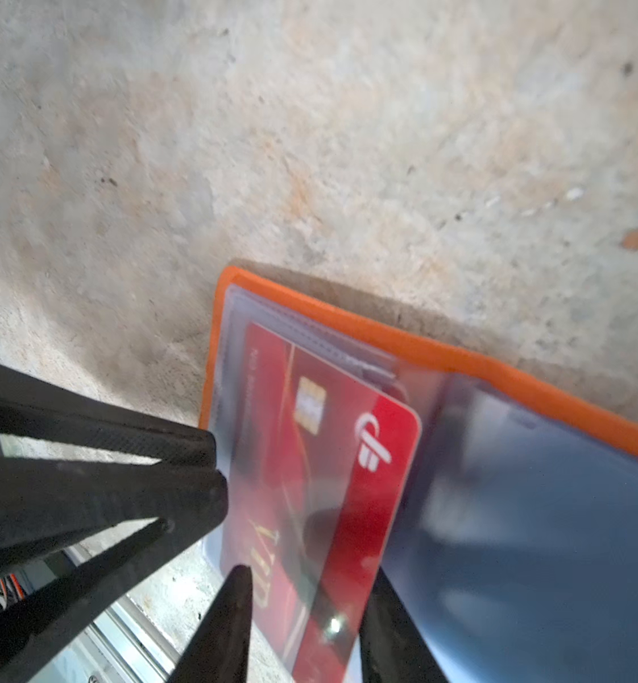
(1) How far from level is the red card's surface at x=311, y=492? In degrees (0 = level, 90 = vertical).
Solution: 12 degrees
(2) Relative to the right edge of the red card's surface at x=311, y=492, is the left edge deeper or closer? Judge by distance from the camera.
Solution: deeper
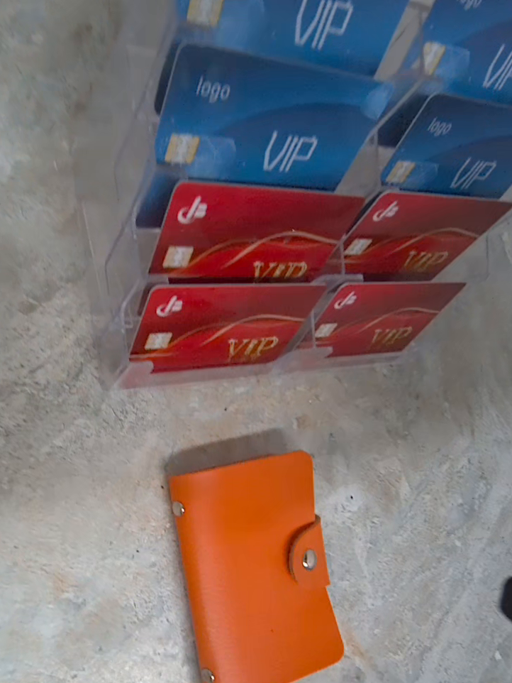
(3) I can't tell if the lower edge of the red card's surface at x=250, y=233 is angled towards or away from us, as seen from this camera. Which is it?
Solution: away
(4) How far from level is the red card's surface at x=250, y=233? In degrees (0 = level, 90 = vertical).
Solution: 60 degrees
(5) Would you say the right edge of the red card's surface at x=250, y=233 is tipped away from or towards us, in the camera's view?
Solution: away
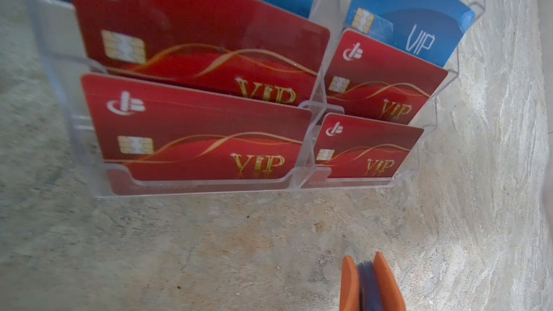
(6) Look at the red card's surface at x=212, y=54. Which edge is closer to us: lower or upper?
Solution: upper
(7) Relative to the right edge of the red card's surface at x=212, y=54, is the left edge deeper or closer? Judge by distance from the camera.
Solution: closer
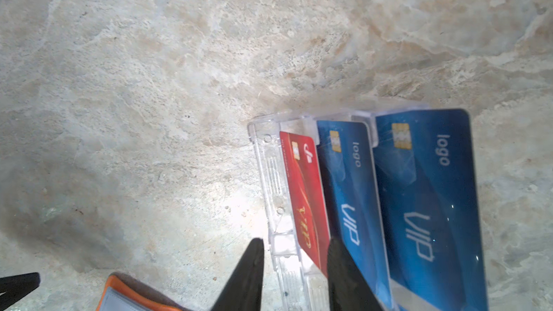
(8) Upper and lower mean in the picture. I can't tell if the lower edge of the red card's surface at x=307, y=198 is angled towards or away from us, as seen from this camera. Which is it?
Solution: away
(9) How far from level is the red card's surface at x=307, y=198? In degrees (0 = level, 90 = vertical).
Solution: 59 degrees
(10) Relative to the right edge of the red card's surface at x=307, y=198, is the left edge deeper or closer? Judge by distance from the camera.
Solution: deeper
